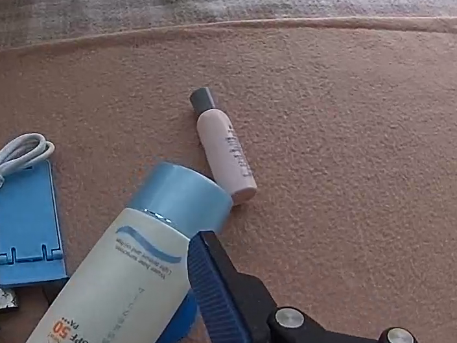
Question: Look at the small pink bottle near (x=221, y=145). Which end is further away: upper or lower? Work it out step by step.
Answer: Ends: upper (x=197, y=89); lower (x=243, y=203)
Axis, lower to upper (right, down, forward): (-0.33, -0.83, 0.45)
Result: The upper end

